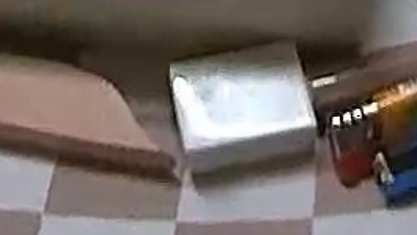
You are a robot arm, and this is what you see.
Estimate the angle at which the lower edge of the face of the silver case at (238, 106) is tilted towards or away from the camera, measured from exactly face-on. 23° towards the camera
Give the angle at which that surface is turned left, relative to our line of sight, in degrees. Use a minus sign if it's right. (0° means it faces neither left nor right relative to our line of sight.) 4
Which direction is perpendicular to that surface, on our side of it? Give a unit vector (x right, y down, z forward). (-0.09, -0.38, -0.92)
